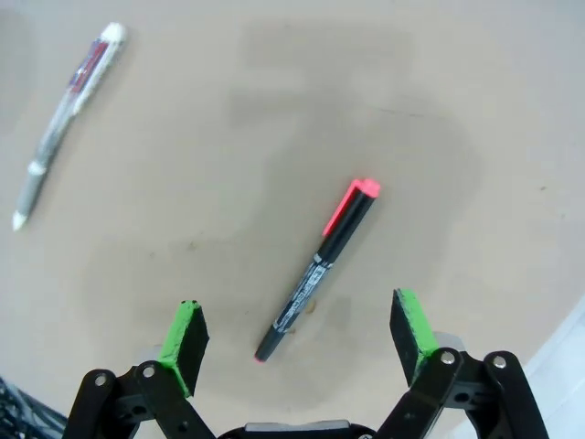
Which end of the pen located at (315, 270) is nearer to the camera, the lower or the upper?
Upper
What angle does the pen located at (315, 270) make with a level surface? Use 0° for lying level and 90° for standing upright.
0°
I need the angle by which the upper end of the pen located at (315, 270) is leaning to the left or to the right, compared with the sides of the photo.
Right by 31°
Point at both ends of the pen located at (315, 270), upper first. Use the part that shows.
(369, 178) and (258, 361)
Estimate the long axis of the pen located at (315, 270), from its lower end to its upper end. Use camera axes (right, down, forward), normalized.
(0.44, -0.83, -0.34)
